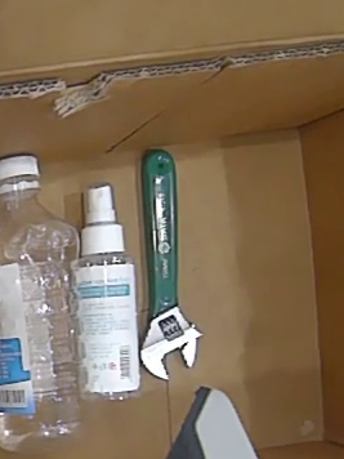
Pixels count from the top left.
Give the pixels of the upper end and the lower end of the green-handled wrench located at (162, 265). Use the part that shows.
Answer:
(155, 150) and (169, 378)
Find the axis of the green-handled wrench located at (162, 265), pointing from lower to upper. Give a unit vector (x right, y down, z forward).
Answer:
[-0.09, -0.99, 0.04]
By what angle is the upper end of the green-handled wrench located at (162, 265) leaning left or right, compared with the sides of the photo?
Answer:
4 degrees left
